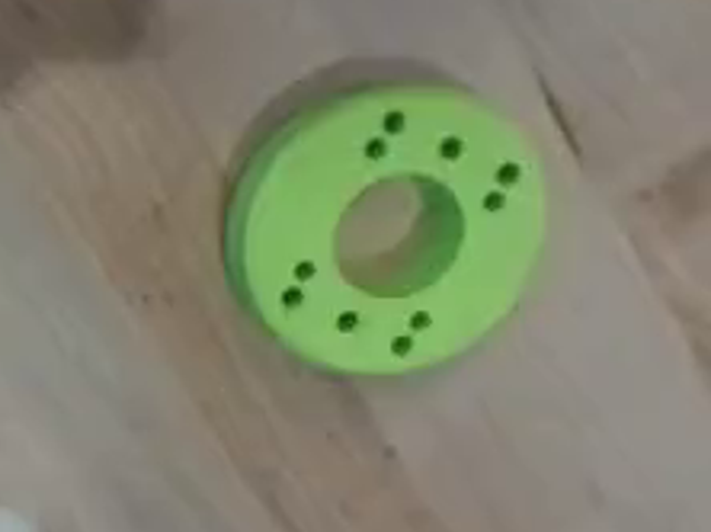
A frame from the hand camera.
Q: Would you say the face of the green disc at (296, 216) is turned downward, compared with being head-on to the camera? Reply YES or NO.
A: YES
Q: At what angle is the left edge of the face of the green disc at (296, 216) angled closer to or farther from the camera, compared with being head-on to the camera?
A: closer to the camera by 24°
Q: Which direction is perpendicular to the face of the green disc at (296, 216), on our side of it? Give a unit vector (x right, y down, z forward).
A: [0.43, 0.21, -0.88]
